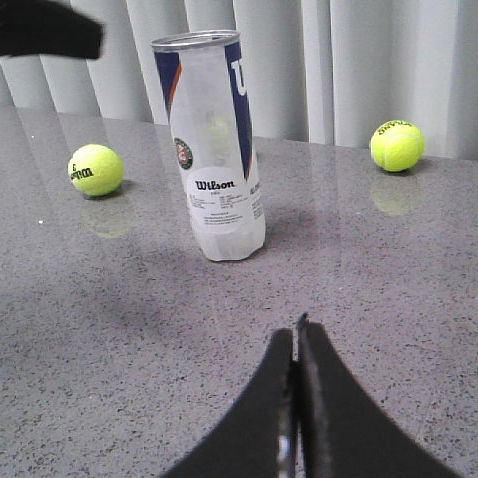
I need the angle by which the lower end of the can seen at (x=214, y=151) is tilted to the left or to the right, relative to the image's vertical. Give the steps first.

Ends: lower (x=235, y=260); upper (x=190, y=32)
Result: 11 deg right

